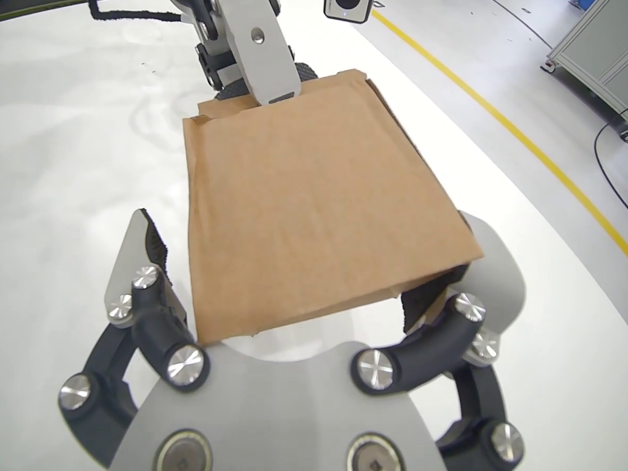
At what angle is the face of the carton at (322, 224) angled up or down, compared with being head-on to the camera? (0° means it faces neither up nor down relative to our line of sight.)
25 degrees up.
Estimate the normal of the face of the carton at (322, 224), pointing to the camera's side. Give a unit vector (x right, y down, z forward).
(0.01, -0.38, -0.93)
